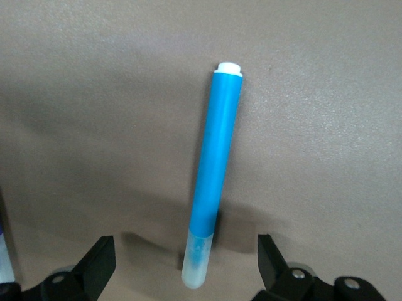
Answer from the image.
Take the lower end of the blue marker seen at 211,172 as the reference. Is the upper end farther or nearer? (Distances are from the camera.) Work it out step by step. Ends: upper 231,62; lower 190,288
Axis, lower to upper (right, down, forward): [0.16, -0.96, -0.22]
Result: Nearer.
